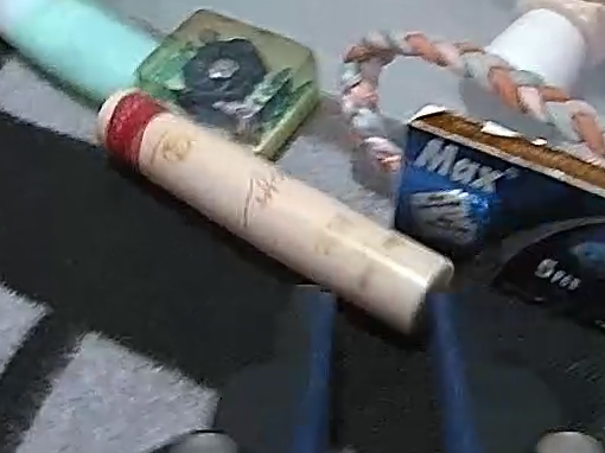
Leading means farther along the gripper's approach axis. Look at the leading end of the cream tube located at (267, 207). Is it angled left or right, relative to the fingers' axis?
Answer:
Left.
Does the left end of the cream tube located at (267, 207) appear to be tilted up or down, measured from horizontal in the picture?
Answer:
Up.
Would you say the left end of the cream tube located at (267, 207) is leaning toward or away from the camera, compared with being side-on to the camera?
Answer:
Away from the camera.
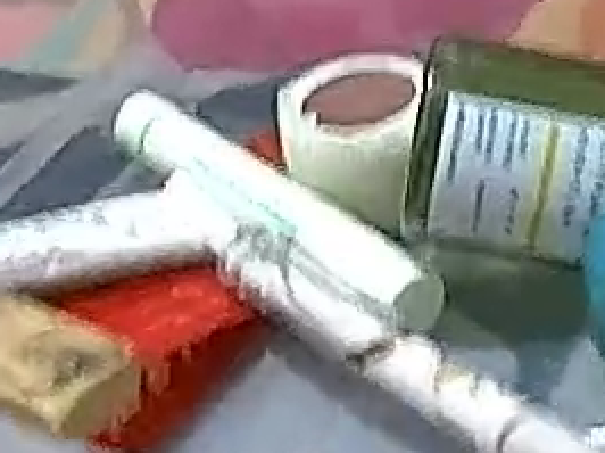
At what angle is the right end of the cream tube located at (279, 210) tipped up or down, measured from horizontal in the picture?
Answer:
33 degrees down.
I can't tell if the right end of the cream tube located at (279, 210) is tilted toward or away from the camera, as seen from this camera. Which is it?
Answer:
Toward the camera.
